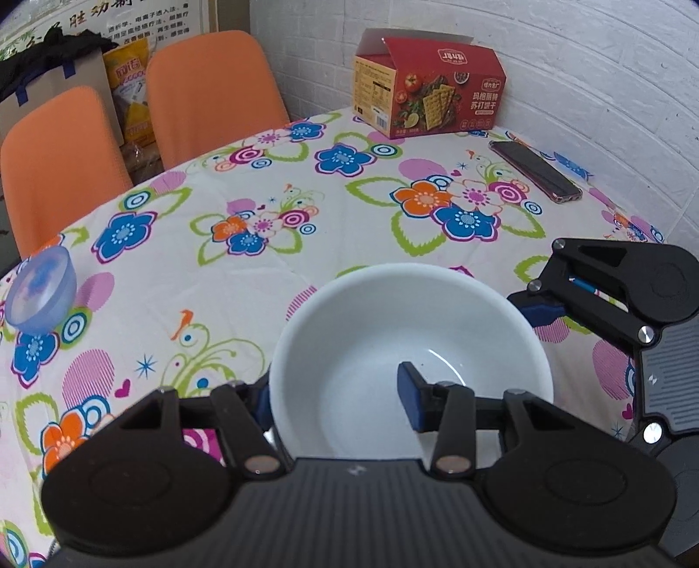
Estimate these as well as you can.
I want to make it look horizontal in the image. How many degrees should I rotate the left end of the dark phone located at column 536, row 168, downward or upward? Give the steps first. Ends: left column 492, row 138; right column 577, row 202
Result: turn it 37° down
